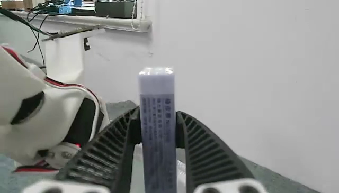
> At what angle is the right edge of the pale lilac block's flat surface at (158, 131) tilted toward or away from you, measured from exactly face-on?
6° toward
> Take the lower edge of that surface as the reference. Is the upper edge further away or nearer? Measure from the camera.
nearer
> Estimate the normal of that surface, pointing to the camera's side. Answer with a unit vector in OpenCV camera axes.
[-0.05, 0.36, -0.93]
